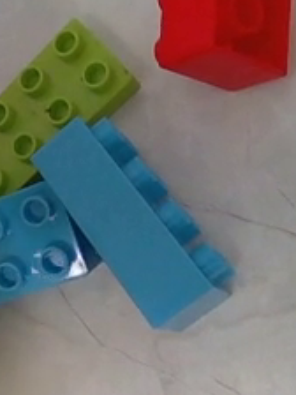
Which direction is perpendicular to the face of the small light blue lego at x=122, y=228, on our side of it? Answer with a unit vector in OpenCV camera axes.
[-0.24, -0.21, -0.95]
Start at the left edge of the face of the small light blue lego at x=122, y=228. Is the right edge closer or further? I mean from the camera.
closer
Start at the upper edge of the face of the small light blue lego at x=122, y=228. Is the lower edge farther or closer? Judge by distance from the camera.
closer
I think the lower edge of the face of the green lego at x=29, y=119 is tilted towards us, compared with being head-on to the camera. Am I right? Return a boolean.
true
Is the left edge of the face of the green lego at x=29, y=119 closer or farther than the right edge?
farther
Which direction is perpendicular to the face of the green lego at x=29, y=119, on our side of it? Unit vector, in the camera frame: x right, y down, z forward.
[-0.25, -0.21, -0.94]
